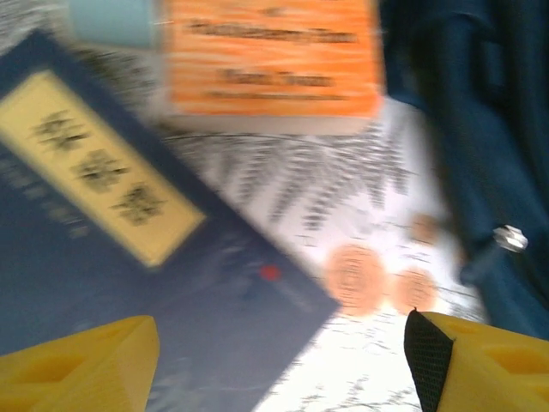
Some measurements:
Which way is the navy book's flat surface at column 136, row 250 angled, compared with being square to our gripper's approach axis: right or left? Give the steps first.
Normal (right, down, forward): x=0.23, y=-0.08, z=-0.97
Fingers: x=0.01, y=-0.43, z=0.90
Result: Right
